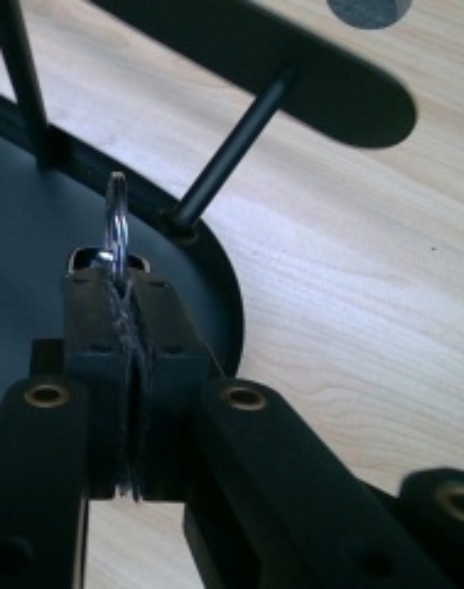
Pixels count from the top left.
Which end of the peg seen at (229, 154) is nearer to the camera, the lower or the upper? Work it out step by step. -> Ends: upper (292, 71); lower (174, 228)
Axis, lower to upper (right, down, forward): x=0.54, y=-0.79, z=0.28
Result: The lower end.
